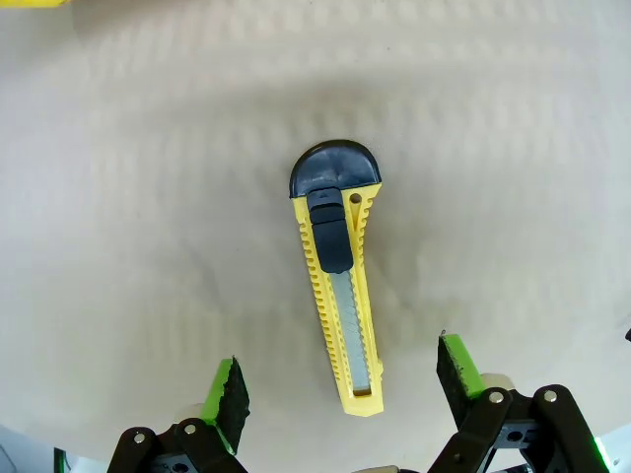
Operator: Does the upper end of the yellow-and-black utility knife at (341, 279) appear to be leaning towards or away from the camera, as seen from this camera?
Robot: Towards.
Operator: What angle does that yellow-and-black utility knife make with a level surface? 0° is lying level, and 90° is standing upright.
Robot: 3 degrees.
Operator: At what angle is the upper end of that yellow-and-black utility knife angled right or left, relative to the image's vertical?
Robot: 7 degrees left.
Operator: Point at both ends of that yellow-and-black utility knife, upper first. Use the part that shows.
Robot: (324, 141) and (356, 417)
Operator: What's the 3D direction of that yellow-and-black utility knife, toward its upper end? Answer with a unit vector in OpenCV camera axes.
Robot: (-0.13, -0.92, -0.37)
